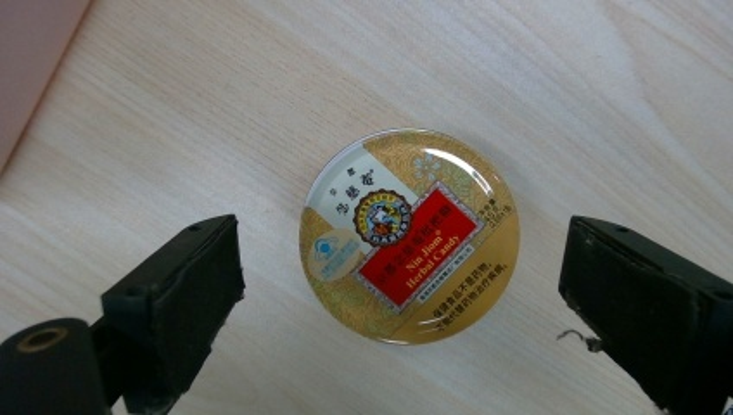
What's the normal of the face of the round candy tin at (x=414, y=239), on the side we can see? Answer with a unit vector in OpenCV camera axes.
(0.01, 0.16, -0.99)
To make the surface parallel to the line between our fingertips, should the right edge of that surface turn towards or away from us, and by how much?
0°
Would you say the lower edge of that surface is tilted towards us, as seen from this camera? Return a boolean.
false
